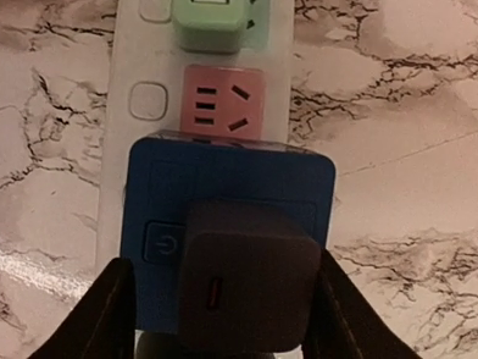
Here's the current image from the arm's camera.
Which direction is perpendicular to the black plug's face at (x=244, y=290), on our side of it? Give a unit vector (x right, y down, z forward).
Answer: (0.08, 0.13, -0.99)
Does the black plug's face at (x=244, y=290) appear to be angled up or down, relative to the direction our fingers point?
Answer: up
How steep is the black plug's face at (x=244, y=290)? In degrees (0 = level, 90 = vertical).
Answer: 1°
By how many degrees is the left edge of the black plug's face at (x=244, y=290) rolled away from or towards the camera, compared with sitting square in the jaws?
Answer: 0°
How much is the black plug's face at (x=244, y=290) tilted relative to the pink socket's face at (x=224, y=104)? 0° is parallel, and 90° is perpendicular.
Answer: 1°
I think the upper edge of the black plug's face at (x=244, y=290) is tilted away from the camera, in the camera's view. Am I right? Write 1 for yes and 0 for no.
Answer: 0
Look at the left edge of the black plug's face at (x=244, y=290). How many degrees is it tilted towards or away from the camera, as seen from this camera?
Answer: 5° towards
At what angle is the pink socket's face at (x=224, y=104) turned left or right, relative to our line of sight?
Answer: 3° right
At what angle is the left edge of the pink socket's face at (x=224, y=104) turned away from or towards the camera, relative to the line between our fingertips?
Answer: 1° towards
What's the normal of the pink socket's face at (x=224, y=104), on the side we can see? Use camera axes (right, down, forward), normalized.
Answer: (0.09, 0.13, -0.99)
